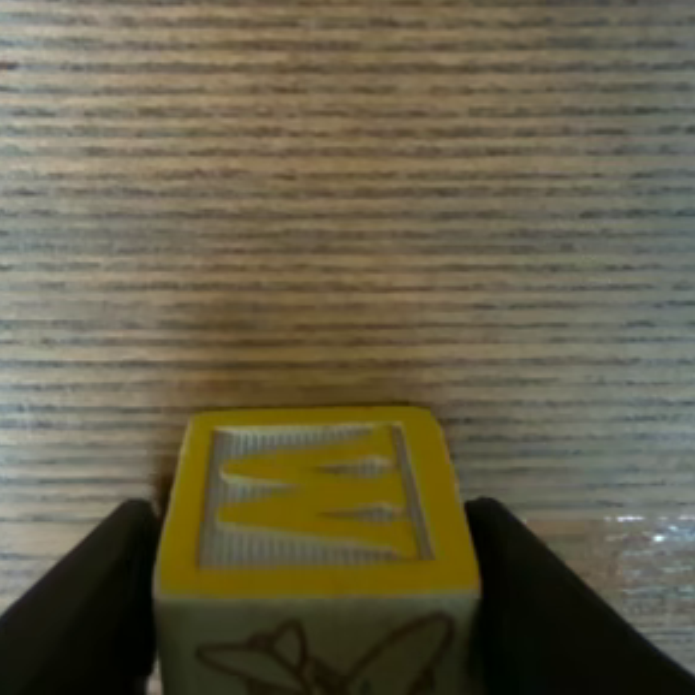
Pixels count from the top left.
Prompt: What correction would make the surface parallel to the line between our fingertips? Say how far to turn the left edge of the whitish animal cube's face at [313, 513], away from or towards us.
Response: turn it towards us by 1 degree

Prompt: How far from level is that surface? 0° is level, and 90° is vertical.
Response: 82 degrees

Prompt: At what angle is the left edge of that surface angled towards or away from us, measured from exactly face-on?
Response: 0 degrees

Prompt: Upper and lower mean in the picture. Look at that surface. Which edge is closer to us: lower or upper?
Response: lower

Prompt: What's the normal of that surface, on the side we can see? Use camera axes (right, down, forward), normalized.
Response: x=0.02, y=-0.81, z=-0.58

